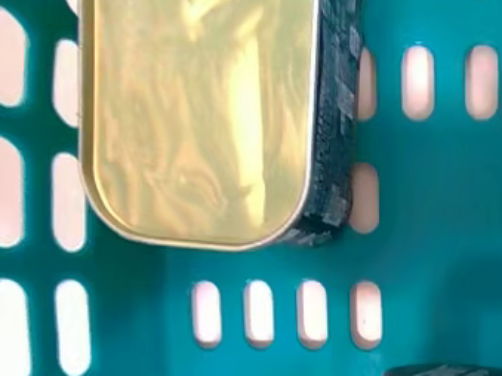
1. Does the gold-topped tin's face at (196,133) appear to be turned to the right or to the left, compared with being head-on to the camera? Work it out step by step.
Normal (right, down, forward): [-0.36, -0.16, -0.92]
Result: Left.
